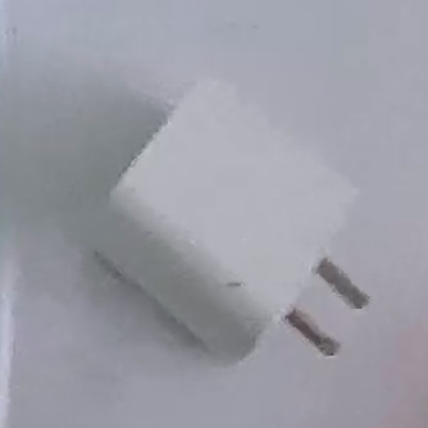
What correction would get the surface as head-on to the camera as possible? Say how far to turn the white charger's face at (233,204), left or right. Turn it left by 18 deg
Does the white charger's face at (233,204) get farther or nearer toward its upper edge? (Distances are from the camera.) Farther
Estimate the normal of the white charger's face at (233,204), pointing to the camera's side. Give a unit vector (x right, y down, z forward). (0.26, -0.34, -0.90)
